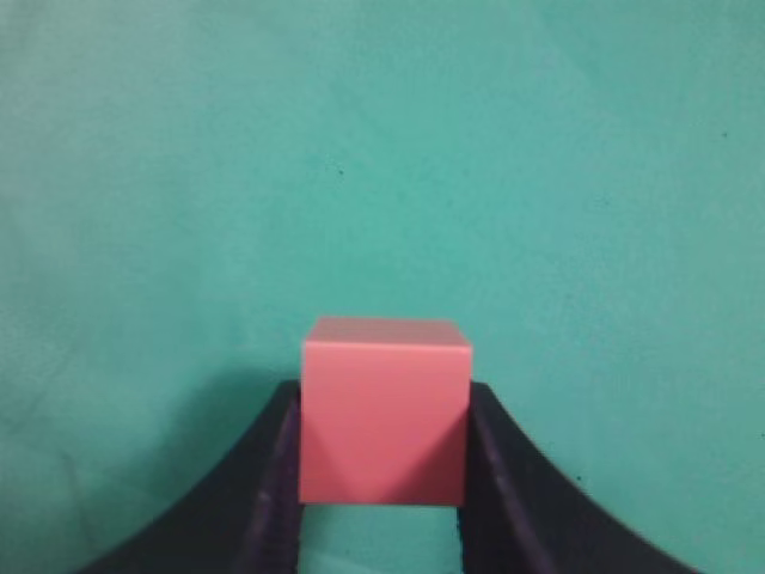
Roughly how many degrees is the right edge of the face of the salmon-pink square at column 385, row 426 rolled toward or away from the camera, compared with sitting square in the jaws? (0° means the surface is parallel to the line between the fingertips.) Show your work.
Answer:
Normal (right, down, forward): (0.06, -0.01, -1.00)
Line between the fingertips: (1.00, -0.01, 0.02)
Result: 2 degrees away.
